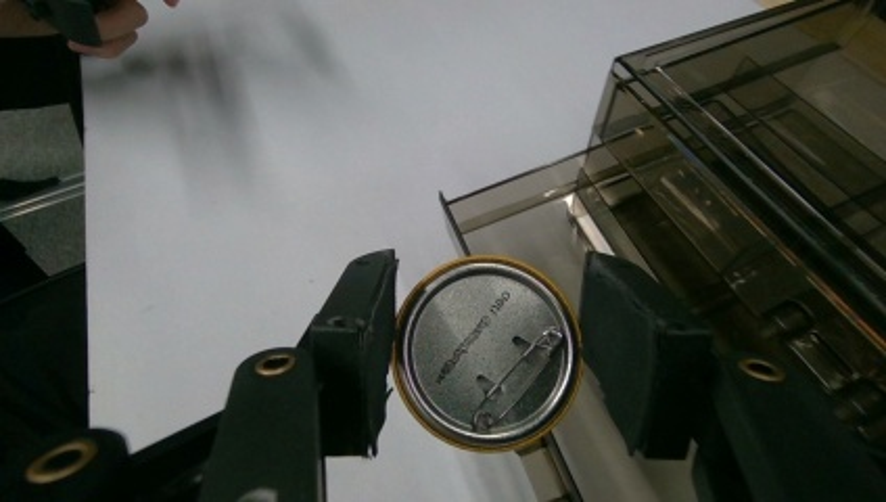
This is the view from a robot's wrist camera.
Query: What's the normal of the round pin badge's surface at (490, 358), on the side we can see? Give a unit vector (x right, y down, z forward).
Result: x=-0.03, y=-0.29, z=-0.96
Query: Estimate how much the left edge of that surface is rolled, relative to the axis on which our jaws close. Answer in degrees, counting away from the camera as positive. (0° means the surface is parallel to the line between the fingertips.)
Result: 2
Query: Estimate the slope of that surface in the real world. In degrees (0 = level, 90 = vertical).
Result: 15°
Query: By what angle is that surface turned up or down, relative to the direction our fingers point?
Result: up by 35°
